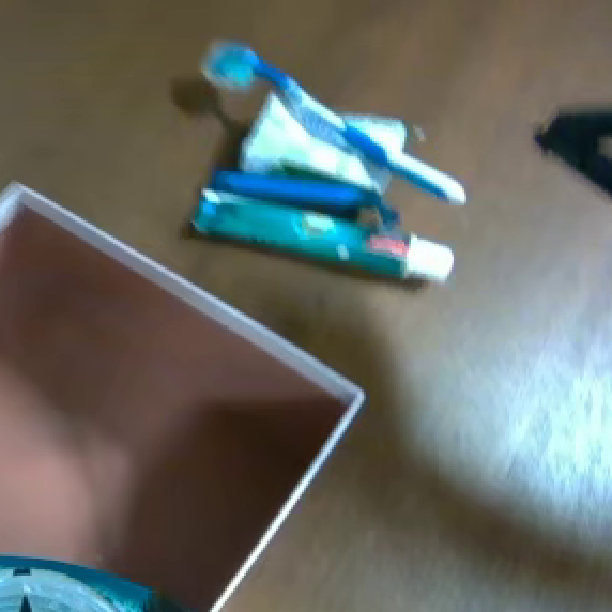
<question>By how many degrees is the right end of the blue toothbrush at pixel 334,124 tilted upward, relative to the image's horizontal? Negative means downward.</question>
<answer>-32</answer>
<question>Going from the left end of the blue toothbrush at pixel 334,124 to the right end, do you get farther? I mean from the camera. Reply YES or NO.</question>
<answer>NO</answer>
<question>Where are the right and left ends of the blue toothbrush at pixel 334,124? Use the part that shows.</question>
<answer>461,204 and 212,48</answer>
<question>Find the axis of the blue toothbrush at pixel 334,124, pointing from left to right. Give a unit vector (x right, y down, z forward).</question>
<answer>[0.73, 0.62, -0.29]</answer>
